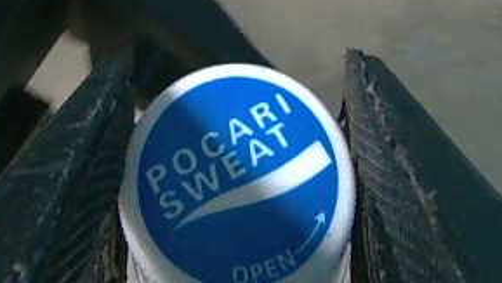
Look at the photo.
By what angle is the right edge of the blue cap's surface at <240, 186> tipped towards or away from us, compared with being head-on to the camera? away by 2 degrees
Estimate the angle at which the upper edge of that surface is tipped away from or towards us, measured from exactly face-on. away by 11 degrees
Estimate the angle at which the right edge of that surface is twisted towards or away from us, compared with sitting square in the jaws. away by 2 degrees
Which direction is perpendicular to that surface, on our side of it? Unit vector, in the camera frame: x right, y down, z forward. (0.04, -0.25, -0.97)
